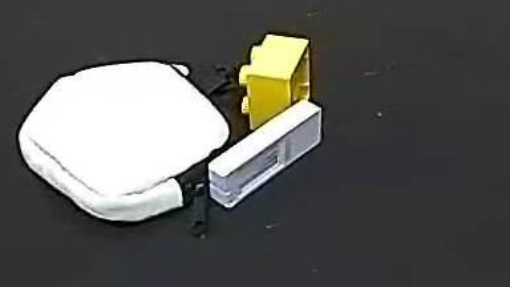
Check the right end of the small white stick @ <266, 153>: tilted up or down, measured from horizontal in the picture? Up
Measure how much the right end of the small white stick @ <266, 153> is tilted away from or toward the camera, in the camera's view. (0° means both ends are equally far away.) Away from the camera by 30 deg
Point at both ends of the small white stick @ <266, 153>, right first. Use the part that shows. <323, 111> and <208, 196>
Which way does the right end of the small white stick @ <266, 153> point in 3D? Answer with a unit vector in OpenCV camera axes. [0.70, -0.51, 0.49]
